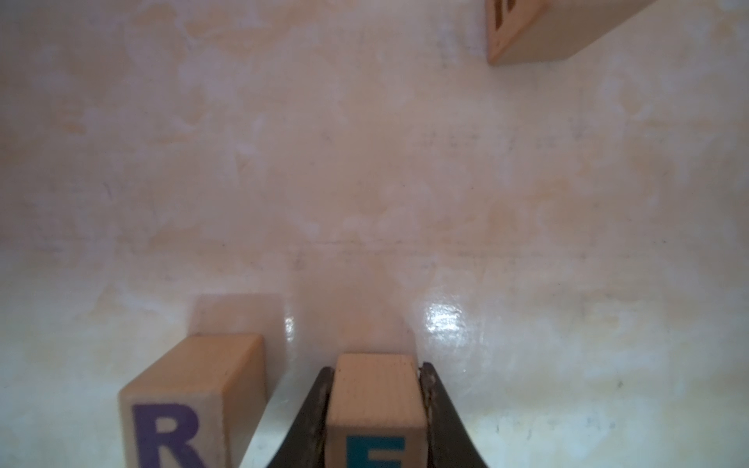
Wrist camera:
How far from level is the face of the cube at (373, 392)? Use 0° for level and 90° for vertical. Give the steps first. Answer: Normal (right, down, forward): [0.02, -0.99, -0.14]
Up: [0.04, 0.14, -0.99]
Result: 90°
